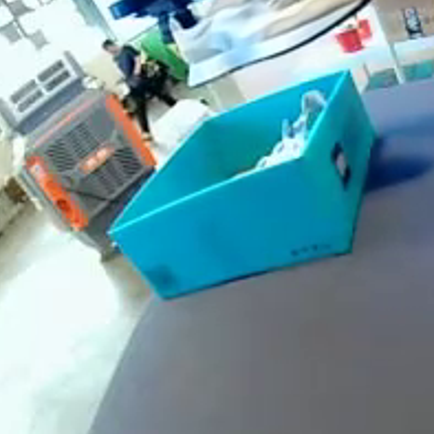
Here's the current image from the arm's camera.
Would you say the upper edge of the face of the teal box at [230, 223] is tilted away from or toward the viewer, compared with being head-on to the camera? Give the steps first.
Normal (right, down, forward): [-0.29, 0.58, -0.76]
Result: toward the viewer
